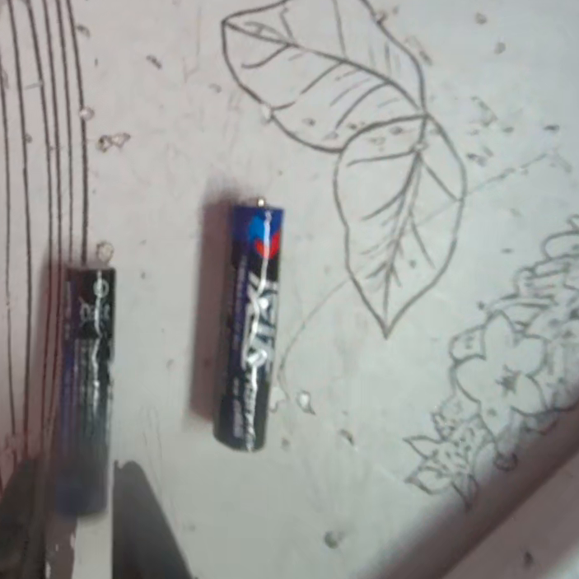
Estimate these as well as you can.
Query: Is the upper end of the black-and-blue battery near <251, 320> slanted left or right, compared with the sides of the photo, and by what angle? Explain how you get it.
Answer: Ends: upper <259, 199>; lower <243, 450>
Result: Right by 4°
